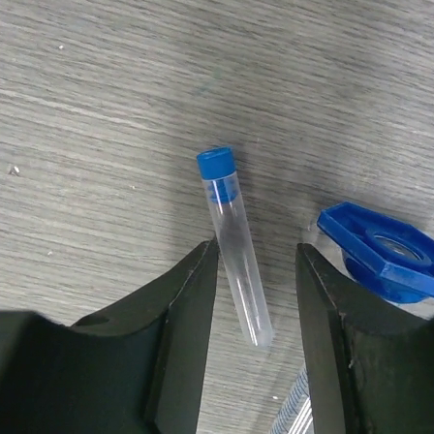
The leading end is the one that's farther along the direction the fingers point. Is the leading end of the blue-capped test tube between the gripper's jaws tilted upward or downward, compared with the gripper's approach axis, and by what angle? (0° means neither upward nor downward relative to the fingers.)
61 degrees up
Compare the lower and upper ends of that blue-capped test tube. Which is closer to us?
upper
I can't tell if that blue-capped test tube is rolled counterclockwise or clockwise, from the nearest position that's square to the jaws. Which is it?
CCW
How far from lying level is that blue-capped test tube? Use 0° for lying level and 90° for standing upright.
5 degrees
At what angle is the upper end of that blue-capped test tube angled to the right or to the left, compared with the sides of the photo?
13 degrees left
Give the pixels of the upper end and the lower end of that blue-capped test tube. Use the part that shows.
<213, 149> and <260, 348>
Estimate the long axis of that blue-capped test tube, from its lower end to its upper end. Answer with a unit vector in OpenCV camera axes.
x=-0.23, y=-0.91, z=-0.36
